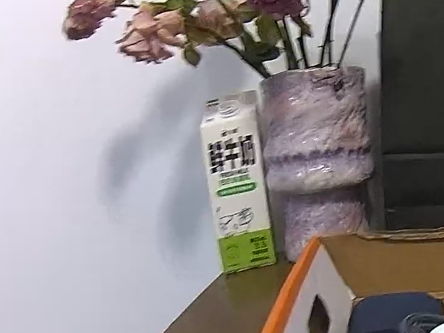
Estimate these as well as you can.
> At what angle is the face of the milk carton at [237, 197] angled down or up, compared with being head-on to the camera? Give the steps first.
Normal (right, down, forward): (-0.18, 0.06, -0.98)
Result: 7 degrees down
